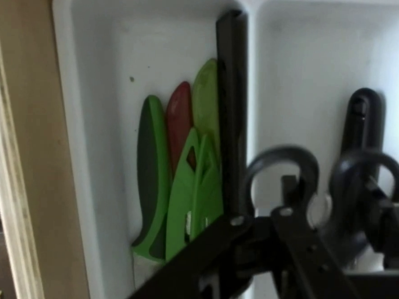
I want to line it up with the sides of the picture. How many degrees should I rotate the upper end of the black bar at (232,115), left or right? 0 degrees
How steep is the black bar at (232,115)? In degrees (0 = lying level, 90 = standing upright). 1 degree
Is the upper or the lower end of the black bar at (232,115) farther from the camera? lower
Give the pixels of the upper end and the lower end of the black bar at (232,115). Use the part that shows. (232,8) and (233,213)
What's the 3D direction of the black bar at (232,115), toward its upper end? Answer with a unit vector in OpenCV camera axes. x=-0.03, y=-0.97, z=-0.23
